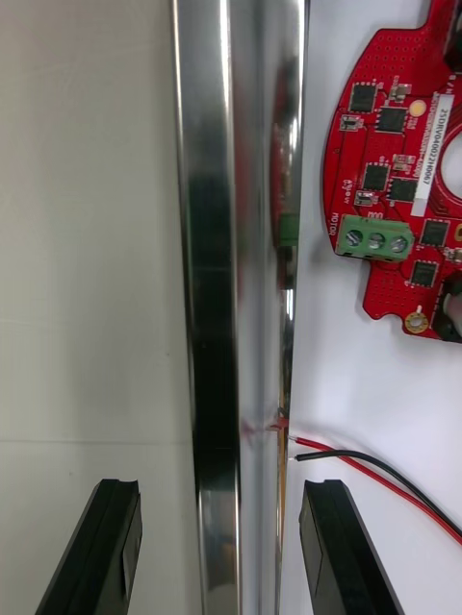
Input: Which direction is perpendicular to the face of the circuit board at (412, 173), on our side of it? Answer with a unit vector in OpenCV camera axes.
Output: x=-0.21, y=0.27, z=-0.94
